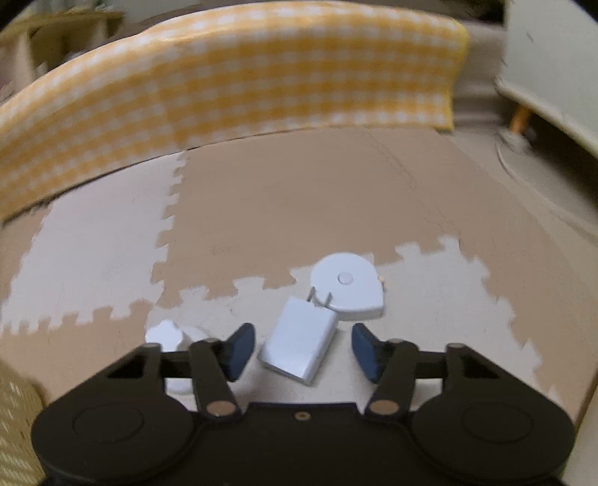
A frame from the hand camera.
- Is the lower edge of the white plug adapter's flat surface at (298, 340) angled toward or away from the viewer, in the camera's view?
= toward
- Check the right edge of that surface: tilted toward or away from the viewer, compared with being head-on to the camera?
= toward
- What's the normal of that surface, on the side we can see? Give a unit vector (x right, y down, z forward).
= [-0.14, -0.64, -0.76]
